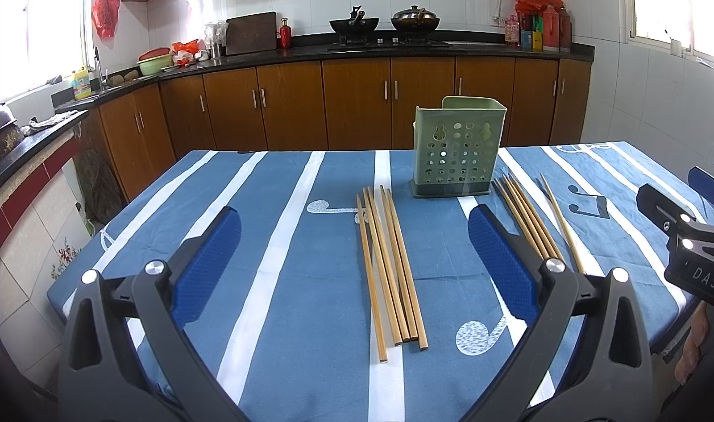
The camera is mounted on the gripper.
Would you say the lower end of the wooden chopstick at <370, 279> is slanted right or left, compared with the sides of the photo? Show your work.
Ends: lower <384, 361>; upper <357, 194>
Result: right
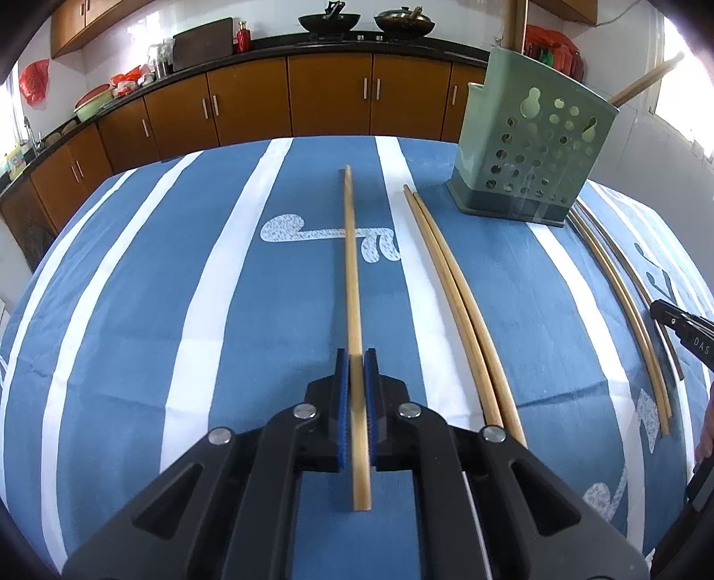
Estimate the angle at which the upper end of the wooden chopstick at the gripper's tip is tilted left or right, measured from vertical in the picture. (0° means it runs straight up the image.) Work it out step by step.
Ends: upper <347, 165>; lower <363, 510>
Result: 3° left
